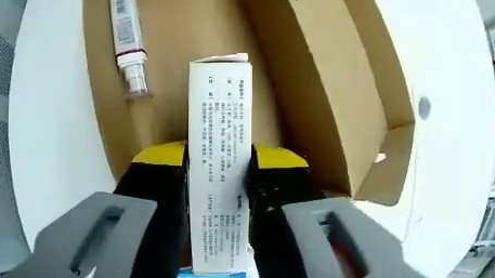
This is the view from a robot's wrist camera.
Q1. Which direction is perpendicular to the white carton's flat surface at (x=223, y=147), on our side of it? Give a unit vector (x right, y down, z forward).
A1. x=0.17, y=0.19, z=-0.97

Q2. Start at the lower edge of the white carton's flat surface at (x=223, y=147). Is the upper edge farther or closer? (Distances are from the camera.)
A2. closer

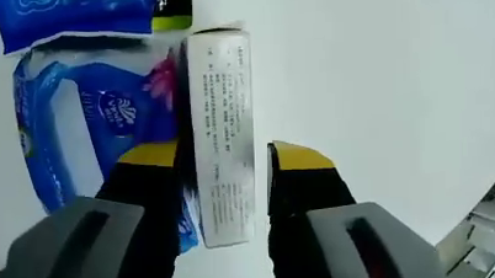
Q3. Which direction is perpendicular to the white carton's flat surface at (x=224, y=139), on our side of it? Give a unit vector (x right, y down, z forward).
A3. x=0.30, y=0.36, z=-0.88

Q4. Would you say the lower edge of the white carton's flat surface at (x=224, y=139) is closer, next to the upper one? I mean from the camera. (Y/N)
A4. N

